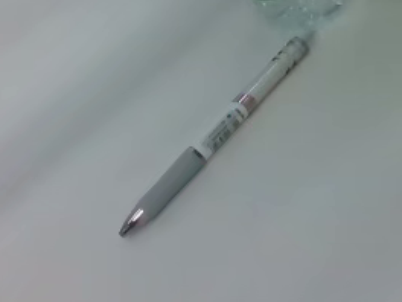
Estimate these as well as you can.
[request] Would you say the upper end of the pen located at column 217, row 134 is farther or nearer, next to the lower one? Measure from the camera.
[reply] Farther.
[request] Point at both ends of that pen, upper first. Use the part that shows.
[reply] column 308, row 37 and column 121, row 236
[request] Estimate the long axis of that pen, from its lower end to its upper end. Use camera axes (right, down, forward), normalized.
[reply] x=0.68, y=-0.73, z=0.12
